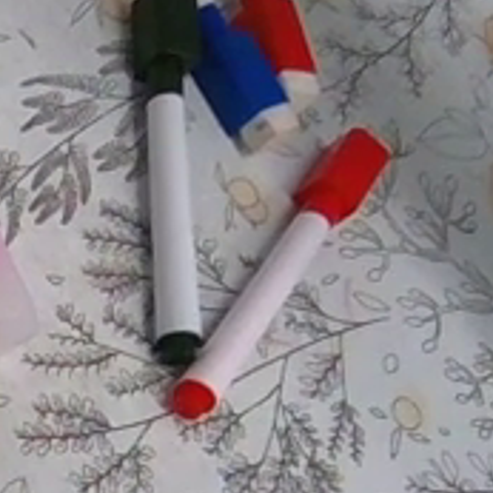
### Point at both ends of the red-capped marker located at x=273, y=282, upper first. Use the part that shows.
x=372, y=133 and x=182, y=418

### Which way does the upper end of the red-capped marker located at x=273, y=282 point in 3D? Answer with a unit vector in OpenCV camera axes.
x=0.36, y=-0.57, z=0.73

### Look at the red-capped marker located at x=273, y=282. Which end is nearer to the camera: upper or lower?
the lower end

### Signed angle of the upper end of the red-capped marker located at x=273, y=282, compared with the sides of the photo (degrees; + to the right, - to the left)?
34

